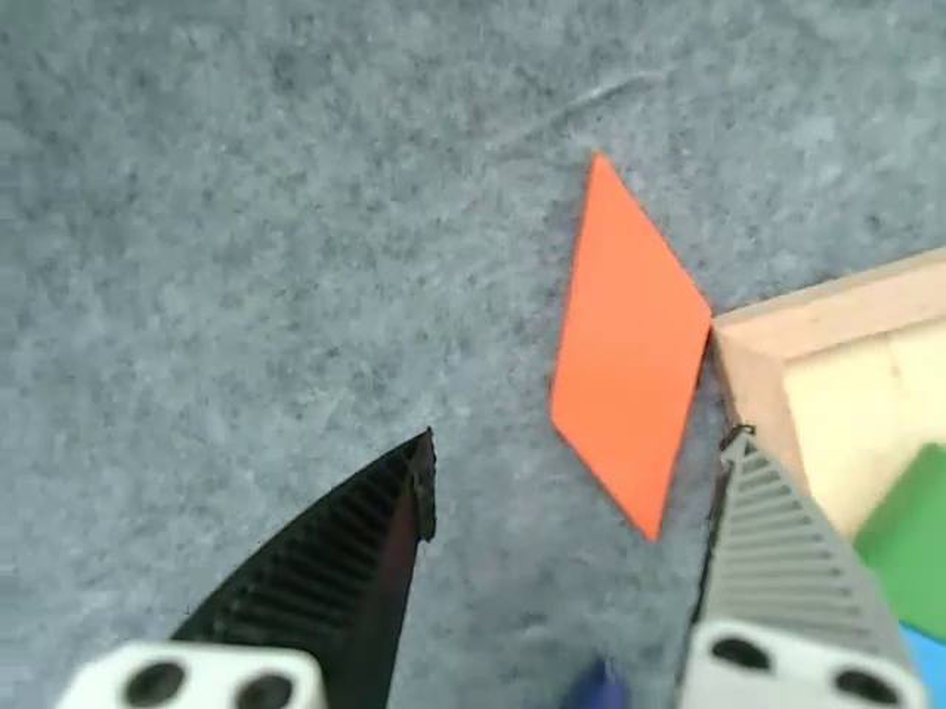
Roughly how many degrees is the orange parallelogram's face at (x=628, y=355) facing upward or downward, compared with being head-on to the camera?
Downward by 17 degrees
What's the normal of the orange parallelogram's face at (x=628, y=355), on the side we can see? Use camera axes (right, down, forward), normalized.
x=-0.09, y=0.30, z=-0.95
